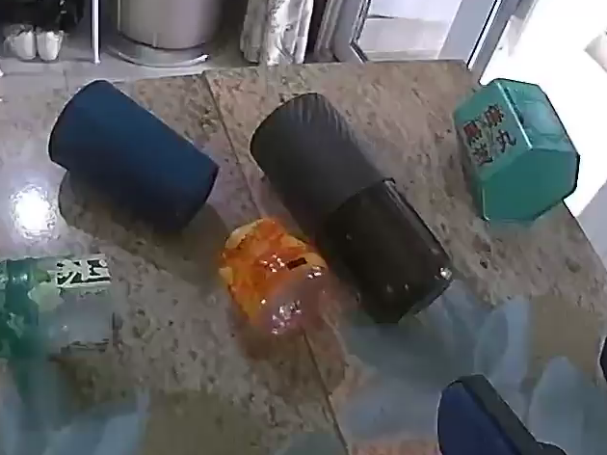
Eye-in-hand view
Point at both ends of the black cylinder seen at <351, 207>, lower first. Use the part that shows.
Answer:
<419, 310> and <278, 107>
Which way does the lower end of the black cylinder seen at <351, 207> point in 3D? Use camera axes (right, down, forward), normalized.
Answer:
[0.53, 0.80, -0.27]
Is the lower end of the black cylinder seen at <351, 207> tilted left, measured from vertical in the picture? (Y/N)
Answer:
N
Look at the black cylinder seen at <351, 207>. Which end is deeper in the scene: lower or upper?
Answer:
upper
